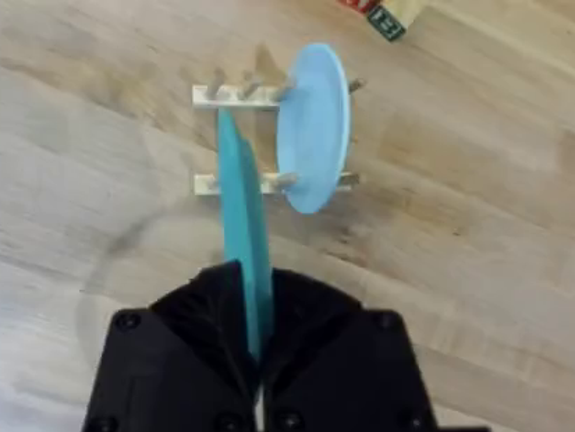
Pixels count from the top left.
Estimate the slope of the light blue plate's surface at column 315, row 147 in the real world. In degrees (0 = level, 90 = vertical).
82°

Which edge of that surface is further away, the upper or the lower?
upper

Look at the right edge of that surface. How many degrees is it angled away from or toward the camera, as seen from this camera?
toward by 65°

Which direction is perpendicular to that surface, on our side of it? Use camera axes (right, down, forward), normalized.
x=-0.92, y=-0.07, z=-0.38

